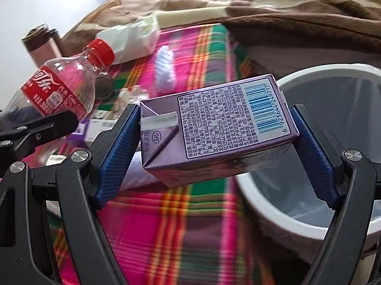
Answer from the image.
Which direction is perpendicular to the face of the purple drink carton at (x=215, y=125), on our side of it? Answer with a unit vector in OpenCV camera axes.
x=-0.16, y=-0.29, z=-0.94

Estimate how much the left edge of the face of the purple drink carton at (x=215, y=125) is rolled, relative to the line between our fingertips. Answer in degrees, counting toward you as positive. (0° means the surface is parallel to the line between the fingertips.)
-5

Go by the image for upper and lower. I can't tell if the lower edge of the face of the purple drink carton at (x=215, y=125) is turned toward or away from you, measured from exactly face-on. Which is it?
toward me

